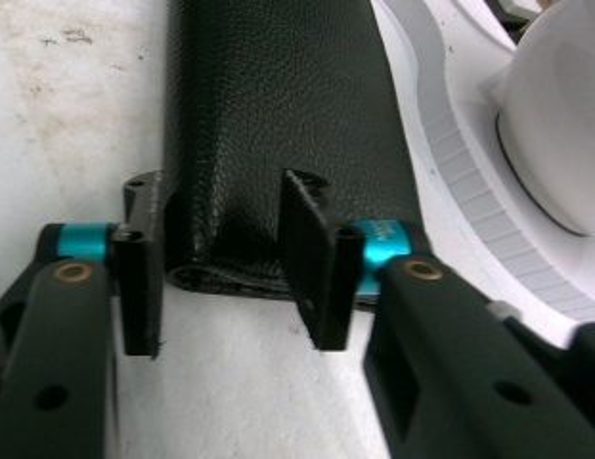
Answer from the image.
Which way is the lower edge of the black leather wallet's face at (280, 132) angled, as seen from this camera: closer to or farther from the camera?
Closer

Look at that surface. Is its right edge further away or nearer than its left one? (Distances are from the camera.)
Further away

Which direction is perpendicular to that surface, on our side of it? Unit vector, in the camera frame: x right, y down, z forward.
[0.60, -0.38, -0.70]

